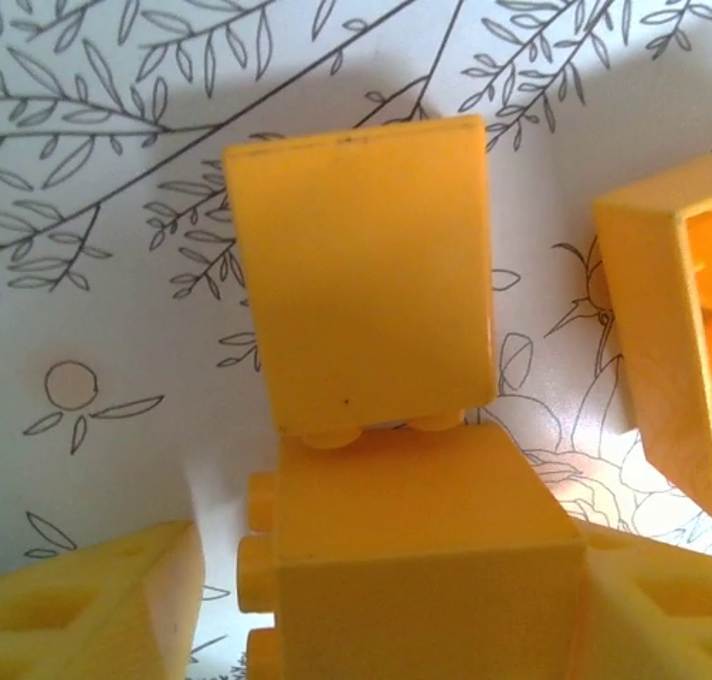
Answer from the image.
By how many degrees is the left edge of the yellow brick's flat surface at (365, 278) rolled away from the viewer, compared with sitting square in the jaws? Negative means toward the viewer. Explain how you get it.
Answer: Normal (right, down, forward): x=0.09, y=0.32, z=-0.94
Line between the fingertips: x=1.00, y=-0.02, z=-0.01
Result: -6
